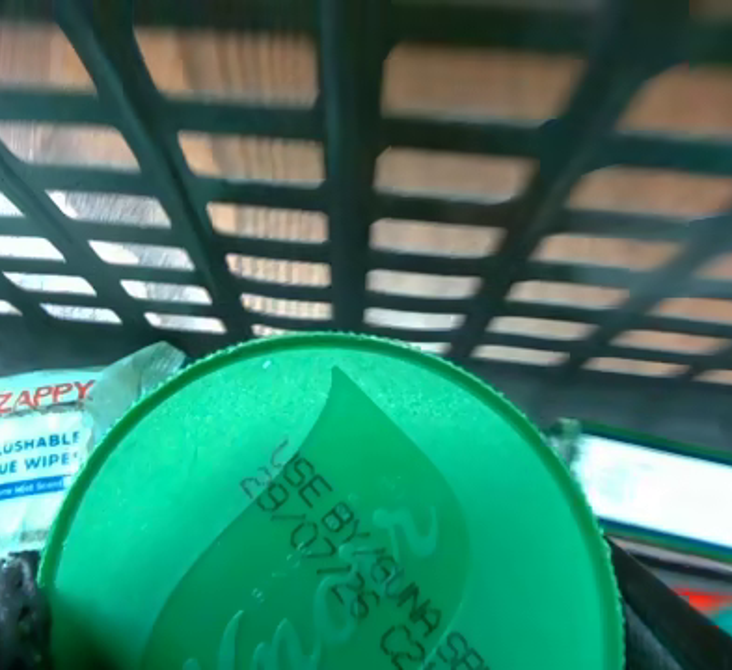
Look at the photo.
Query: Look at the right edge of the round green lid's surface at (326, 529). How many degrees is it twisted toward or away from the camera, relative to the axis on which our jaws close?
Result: 6 deg toward the camera.
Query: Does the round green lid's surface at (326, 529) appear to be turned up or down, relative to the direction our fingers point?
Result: Up.
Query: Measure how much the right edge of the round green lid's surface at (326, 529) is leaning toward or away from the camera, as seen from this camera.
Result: 6 deg toward the camera.
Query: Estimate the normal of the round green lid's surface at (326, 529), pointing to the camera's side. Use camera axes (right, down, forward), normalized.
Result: (-0.05, -0.26, -0.96)
